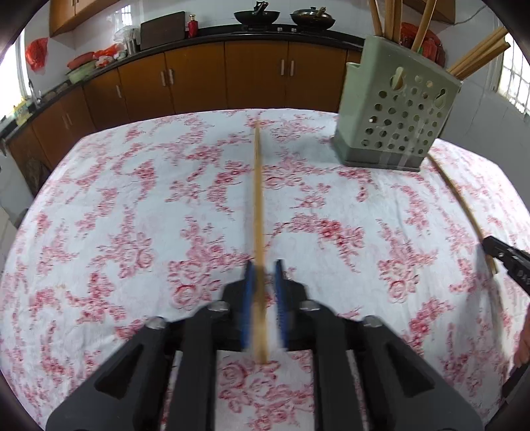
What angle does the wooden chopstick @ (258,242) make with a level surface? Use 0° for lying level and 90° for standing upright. 0°
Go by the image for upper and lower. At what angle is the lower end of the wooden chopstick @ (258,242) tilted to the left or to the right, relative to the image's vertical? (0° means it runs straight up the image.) right by 1°
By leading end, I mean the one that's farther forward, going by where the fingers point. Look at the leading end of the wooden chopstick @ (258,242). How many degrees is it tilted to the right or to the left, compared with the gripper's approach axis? left by 2°
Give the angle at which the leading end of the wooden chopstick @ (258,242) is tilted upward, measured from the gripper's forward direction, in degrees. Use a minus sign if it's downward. 36
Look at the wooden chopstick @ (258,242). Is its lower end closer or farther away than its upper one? closer
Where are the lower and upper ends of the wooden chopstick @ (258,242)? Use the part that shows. (261,363) and (257,119)
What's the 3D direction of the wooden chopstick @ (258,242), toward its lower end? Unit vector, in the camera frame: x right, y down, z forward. [0.03, 0.78, -0.63]
